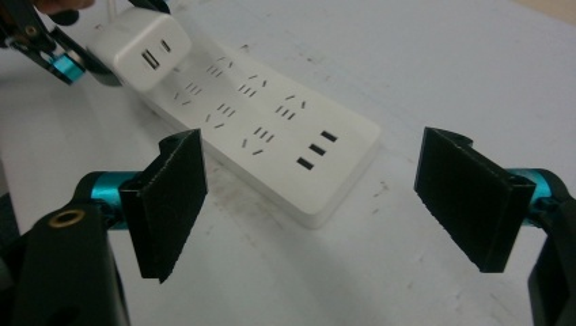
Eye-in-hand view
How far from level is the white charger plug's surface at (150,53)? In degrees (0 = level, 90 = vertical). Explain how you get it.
Normal (right, down, forward): [0.67, 0.33, -0.67]
Up: [-0.12, -0.49, -0.86]
Result: 70°

